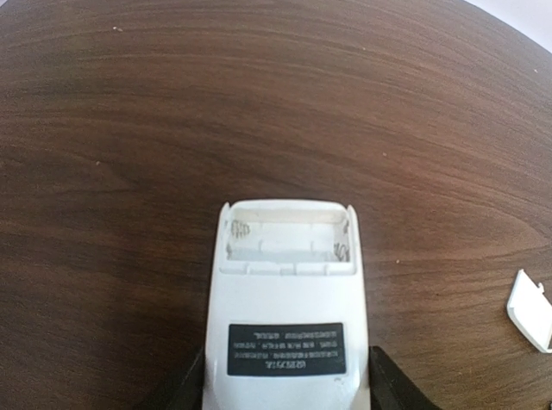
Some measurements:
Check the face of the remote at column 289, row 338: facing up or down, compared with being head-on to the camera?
Up
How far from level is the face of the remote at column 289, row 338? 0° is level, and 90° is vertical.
14°
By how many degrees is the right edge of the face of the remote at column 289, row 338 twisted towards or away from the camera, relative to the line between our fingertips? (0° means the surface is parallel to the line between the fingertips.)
0°
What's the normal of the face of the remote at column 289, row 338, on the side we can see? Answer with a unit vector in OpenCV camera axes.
(-0.02, -0.60, -0.80)
